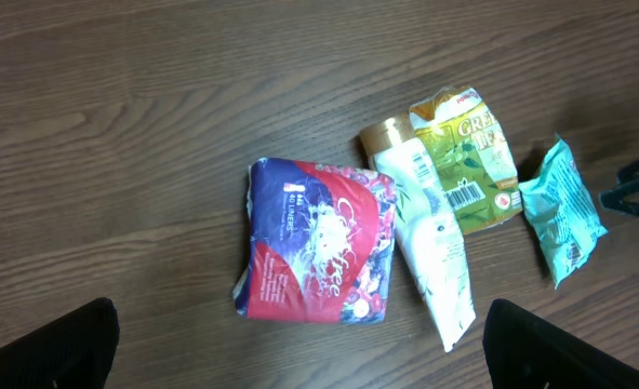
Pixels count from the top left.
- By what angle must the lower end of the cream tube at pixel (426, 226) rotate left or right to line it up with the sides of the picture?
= turn it left by 19 degrees
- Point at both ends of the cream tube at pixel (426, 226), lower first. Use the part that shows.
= (466, 348) and (389, 118)
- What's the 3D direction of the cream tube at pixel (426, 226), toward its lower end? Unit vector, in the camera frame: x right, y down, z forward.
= x=0.32, y=0.95, z=0.00
